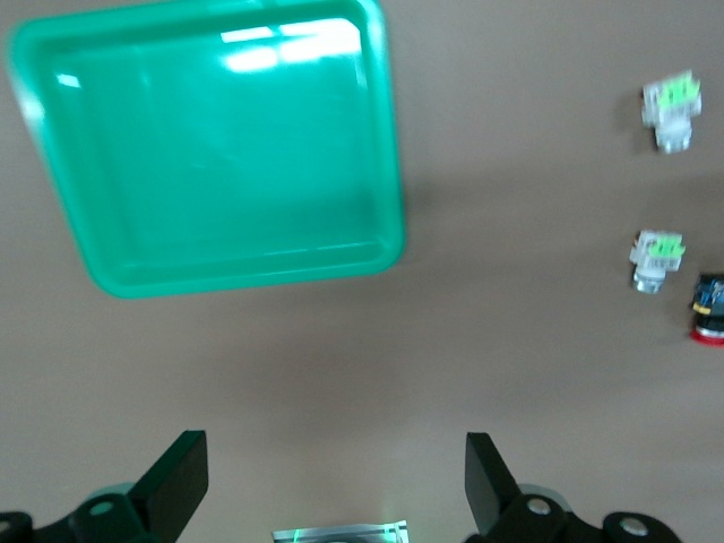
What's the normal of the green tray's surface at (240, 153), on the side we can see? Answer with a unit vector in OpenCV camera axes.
x=-0.02, y=0.36, z=-0.93
